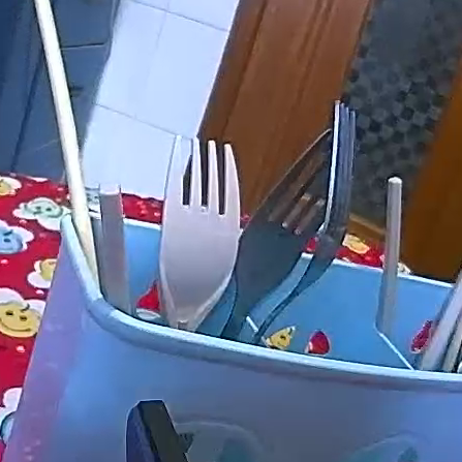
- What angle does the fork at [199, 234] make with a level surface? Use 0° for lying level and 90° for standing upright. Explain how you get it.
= Ends: upper [207, 139]; lower [188, 330]
Axis, lower to upper (right, down, forward): (0.10, -0.99, 0.02)
Up: (0.38, -0.86, -0.34)
Result: 63 deg.
